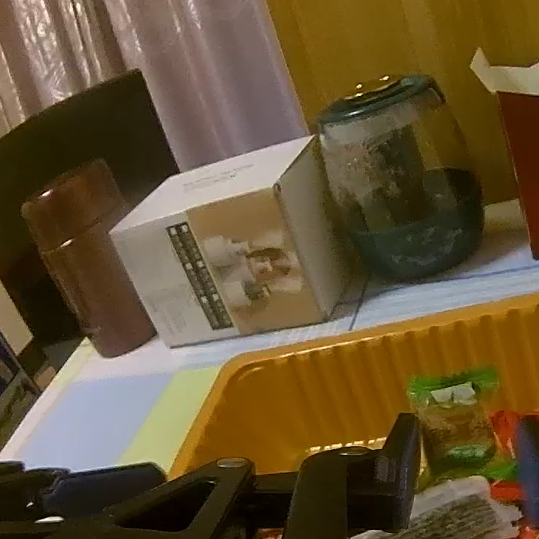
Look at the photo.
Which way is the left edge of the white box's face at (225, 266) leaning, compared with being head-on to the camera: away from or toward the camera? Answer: away
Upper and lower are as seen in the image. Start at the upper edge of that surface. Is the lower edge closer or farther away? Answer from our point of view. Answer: farther away
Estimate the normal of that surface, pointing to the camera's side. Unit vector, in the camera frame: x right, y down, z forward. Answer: [-0.33, 0.48, -0.81]
